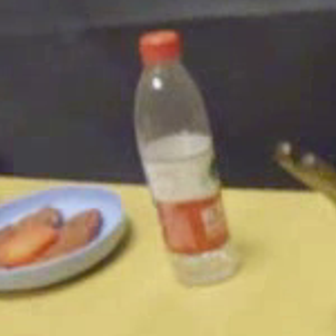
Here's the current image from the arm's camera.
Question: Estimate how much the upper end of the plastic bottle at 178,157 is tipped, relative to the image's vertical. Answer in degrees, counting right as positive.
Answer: -12

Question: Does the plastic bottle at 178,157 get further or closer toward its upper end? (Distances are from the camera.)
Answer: Closer.

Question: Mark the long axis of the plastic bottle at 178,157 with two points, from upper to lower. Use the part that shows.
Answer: 157,30 and 212,282

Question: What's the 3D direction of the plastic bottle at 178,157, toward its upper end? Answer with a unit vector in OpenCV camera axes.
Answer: (-0.20, -0.95, -0.23)

